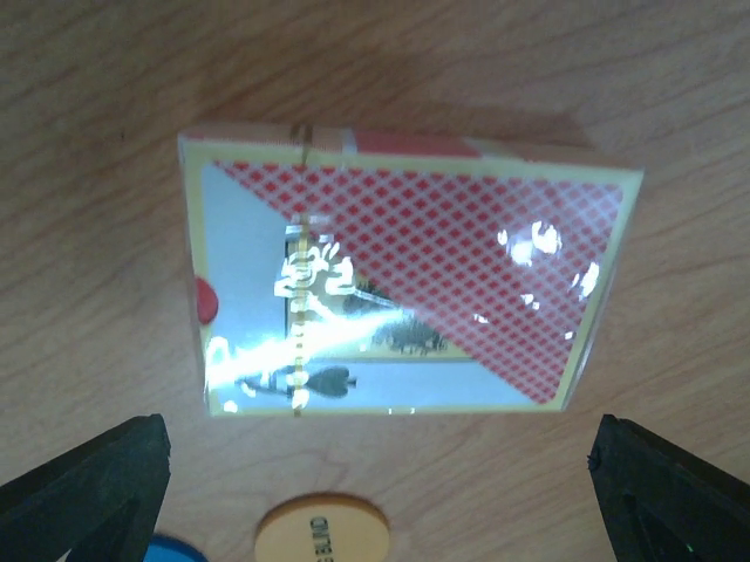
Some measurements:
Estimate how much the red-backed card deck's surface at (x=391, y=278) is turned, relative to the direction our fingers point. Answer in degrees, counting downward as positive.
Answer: 1
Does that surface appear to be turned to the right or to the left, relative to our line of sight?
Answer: To the right
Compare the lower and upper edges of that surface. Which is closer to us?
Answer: The upper edge
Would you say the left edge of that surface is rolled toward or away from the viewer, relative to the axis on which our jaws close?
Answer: Toward the viewer
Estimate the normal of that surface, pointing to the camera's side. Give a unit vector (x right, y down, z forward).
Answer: (0.12, 0.44, -0.89)
